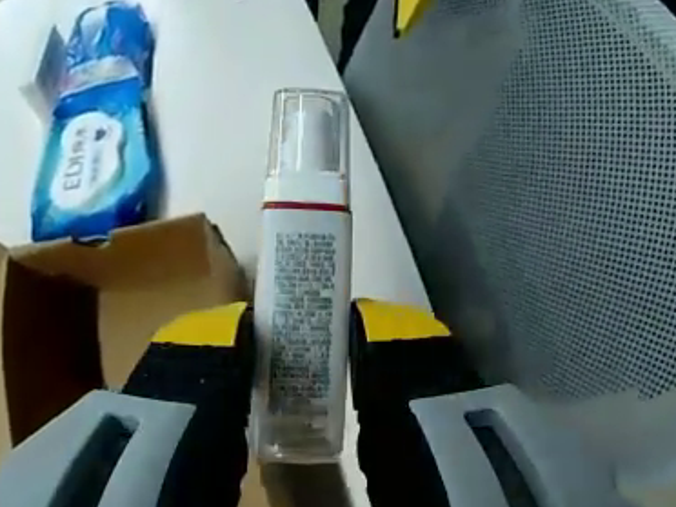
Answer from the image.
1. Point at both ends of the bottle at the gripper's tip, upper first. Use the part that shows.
(312, 88) and (295, 464)
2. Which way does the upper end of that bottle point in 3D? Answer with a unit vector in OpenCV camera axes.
(0.01, -0.98, 0.20)
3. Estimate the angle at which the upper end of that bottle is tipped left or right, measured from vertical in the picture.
right by 3°
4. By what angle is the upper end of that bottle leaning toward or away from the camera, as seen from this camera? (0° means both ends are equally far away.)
away by 10°
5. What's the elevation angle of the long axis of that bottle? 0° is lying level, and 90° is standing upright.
8°
